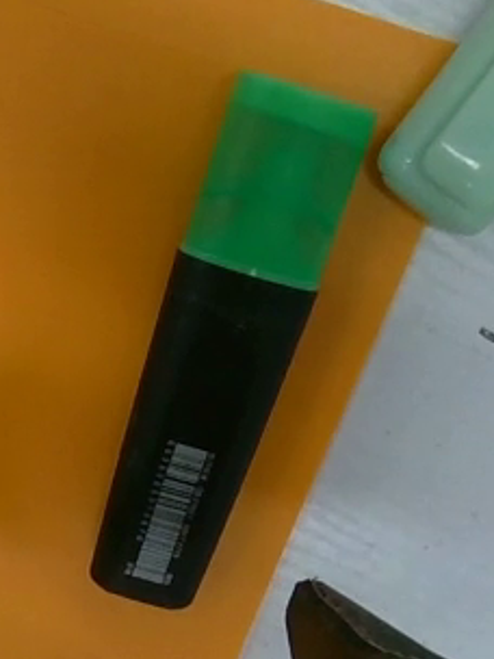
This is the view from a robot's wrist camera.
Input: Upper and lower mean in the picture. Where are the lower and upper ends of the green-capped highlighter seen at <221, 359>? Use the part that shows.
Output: <136, 599> and <314, 91>
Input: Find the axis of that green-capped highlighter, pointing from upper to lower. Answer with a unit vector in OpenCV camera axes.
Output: [-0.32, 0.93, 0.18]
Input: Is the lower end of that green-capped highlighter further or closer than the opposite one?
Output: further
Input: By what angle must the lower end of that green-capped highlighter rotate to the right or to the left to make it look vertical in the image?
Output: turn it 19° right
